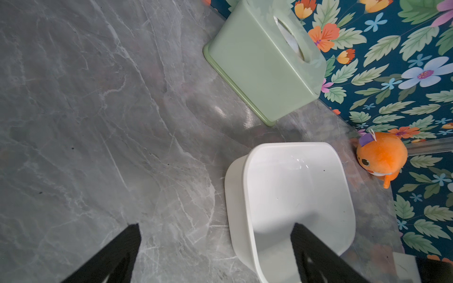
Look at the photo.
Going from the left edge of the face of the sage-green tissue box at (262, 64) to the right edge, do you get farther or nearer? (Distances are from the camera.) nearer
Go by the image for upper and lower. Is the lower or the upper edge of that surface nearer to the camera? the upper edge
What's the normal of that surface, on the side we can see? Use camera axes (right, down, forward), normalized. (-0.43, 0.71, -0.56)
